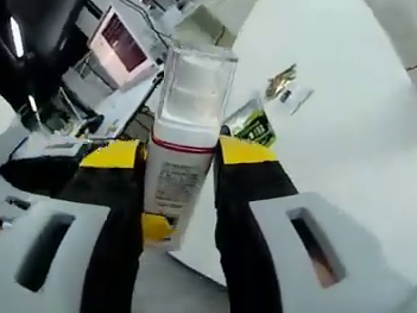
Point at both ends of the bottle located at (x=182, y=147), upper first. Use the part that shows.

(x=199, y=44) and (x=163, y=248)

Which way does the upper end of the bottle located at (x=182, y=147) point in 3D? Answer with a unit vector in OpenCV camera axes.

[0.17, -0.86, -0.48]

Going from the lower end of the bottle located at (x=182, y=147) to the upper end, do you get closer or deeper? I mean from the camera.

Closer

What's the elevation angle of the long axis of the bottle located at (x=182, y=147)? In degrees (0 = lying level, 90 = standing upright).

35 deg

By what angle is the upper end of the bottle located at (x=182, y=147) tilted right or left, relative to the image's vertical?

Right by 10 deg

